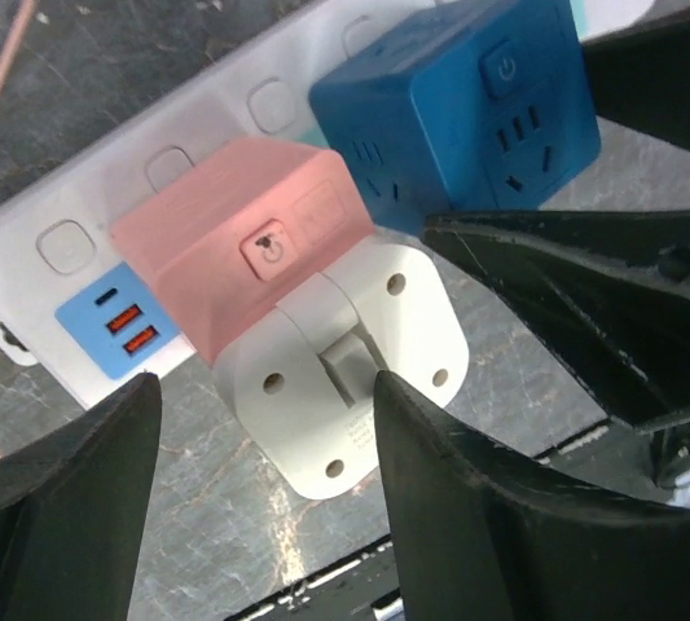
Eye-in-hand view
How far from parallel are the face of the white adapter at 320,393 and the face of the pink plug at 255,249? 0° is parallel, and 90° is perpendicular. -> 4 degrees
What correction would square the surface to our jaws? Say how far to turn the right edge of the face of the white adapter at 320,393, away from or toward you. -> turn it 23 degrees toward me
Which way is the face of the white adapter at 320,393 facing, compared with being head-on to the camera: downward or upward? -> downward
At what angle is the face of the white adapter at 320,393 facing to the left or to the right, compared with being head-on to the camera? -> 30 degrees to the right
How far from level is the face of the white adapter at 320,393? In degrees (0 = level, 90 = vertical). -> 2 degrees
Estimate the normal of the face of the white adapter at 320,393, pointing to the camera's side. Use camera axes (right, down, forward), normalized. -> [0.50, 0.27, -0.82]
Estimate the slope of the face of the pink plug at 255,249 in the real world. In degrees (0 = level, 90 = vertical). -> 6 degrees
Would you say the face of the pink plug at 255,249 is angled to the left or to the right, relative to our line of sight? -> to the right
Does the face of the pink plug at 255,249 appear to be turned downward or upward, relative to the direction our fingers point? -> upward
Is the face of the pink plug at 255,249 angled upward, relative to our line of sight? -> no
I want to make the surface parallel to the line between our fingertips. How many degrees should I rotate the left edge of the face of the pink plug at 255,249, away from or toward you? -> turn it 20 degrees away from me
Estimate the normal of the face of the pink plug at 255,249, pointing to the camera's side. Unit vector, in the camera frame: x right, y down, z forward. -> [0.46, 0.23, -0.86]
